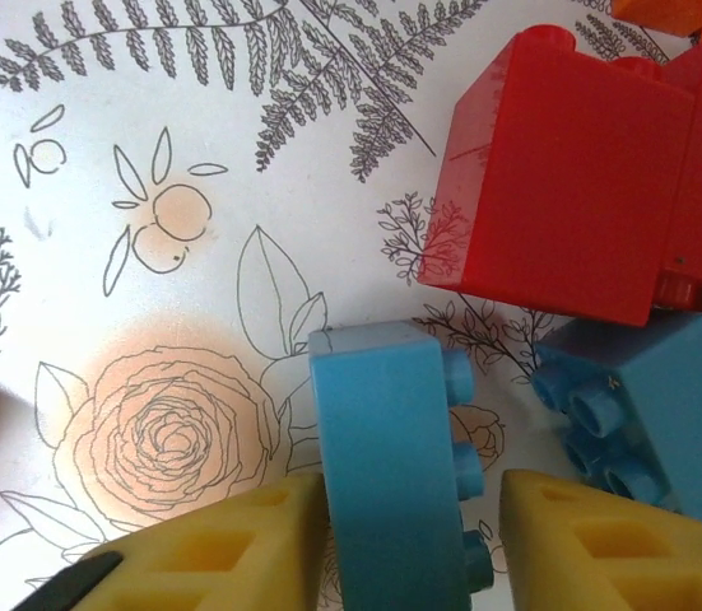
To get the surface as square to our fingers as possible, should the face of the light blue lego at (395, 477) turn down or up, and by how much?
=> turn it down by 21 deg
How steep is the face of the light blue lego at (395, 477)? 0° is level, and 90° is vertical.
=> 3 deg
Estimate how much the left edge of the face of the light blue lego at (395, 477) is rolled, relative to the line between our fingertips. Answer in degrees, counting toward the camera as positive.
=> 8
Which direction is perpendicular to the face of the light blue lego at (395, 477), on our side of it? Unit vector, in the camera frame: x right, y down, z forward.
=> (0.03, 0.07, -1.00)
